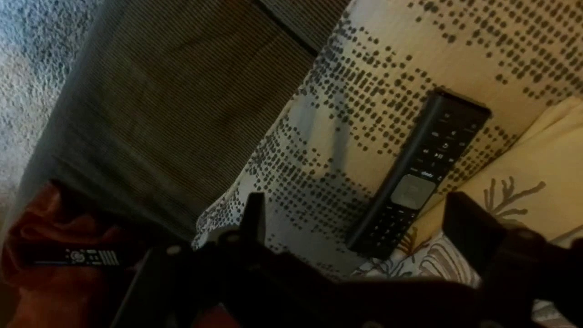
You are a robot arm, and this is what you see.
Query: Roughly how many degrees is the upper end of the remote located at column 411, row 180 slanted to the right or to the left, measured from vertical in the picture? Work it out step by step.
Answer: Ends: upper column 464, row 96; lower column 362, row 257
Result: 32 degrees to the right.
